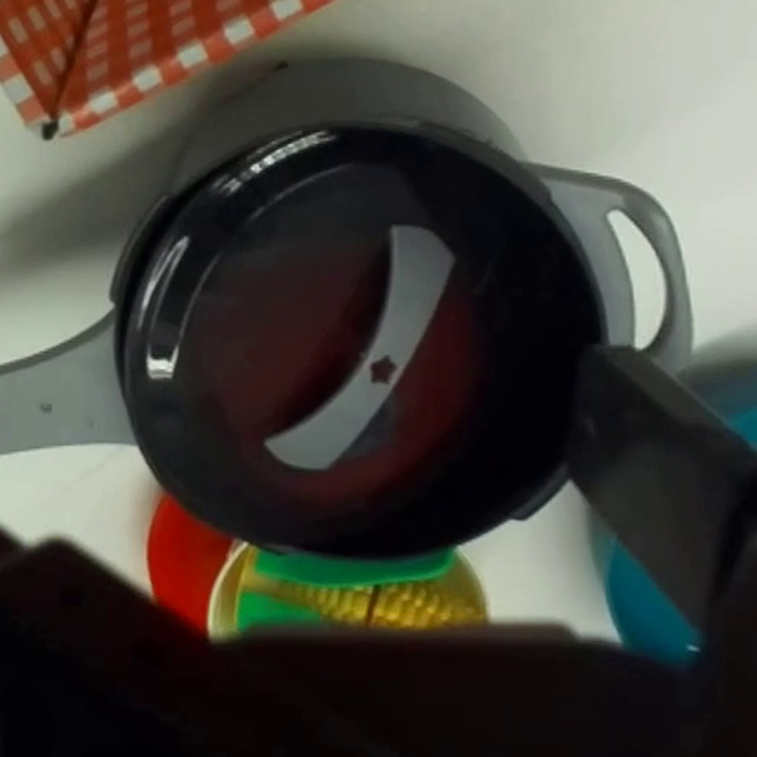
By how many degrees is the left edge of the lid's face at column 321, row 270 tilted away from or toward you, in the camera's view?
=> 6 degrees toward me.
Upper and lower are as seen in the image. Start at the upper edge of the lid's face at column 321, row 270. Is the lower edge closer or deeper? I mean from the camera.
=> Deeper.
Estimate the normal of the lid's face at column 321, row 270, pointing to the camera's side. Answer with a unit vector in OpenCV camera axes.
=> x=0.13, y=0.51, z=-0.85
